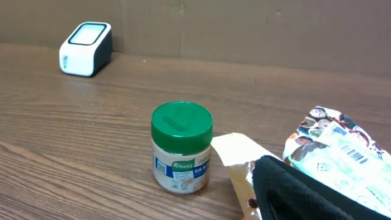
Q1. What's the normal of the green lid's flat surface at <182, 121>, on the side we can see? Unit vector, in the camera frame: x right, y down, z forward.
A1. (0.02, -0.80, -0.60)

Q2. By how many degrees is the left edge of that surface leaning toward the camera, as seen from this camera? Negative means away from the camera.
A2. 0

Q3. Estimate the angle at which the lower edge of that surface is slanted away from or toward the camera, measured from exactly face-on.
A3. toward by 51 deg

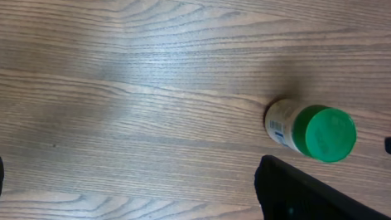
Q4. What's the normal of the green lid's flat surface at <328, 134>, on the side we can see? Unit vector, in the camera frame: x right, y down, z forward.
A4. (0.14, 0.14, -0.98)

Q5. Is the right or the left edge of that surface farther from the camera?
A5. right

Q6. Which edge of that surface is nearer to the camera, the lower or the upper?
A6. upper

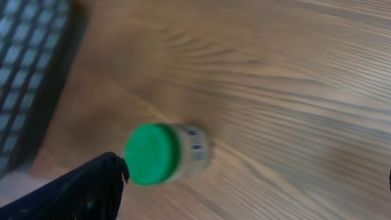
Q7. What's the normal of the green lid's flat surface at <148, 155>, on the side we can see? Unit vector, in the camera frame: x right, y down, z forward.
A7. (-0.57, -0.09, -0.81)

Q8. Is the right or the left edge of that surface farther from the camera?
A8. left

